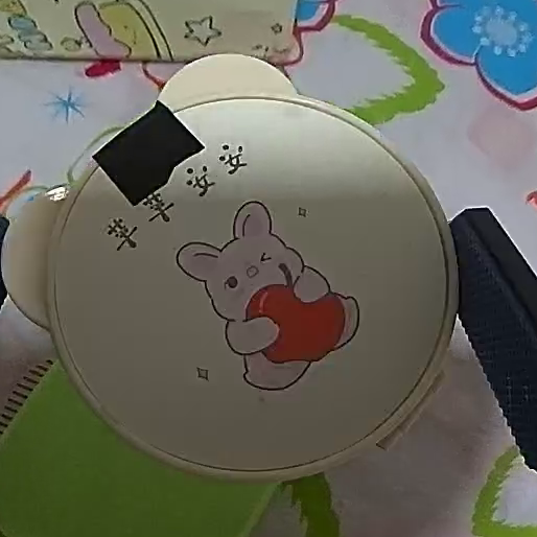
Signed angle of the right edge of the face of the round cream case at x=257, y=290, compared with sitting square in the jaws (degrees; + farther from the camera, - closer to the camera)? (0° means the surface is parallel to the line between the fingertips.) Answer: -1
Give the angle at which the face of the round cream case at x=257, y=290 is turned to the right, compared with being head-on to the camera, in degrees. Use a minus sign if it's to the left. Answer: 1
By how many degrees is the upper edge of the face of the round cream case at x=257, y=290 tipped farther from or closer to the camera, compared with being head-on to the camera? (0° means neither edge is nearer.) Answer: Farther from the camera by 11 deg.
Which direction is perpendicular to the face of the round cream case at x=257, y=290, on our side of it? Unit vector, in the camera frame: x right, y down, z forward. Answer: x=0.03, y=-0.23, z=-0.97
